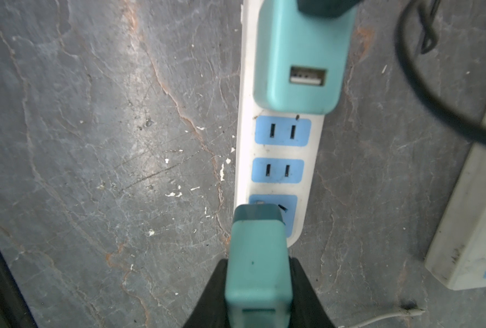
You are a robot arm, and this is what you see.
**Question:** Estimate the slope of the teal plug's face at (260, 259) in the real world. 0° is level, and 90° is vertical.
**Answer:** 72°.

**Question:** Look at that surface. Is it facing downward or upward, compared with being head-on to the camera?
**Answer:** Upward.

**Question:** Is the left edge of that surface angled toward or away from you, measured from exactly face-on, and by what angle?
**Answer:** 0°.

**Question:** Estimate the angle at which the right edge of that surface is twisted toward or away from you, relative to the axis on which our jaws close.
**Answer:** Toward me by 1°.

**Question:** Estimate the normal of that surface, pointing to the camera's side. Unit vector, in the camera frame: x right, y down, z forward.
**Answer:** [-0.06, -0.78, -0.62]

